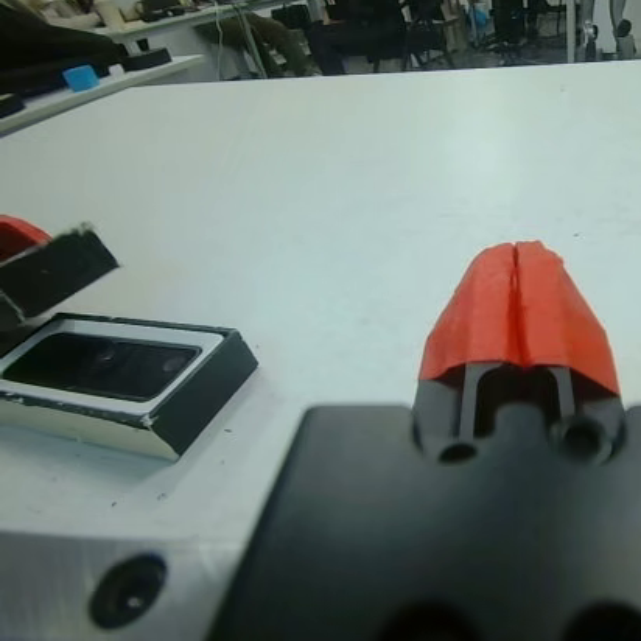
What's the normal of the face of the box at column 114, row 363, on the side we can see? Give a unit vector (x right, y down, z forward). x=-0.32, y=-0.77, z=-0.55
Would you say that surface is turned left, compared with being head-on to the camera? Yes
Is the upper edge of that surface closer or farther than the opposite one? Farther
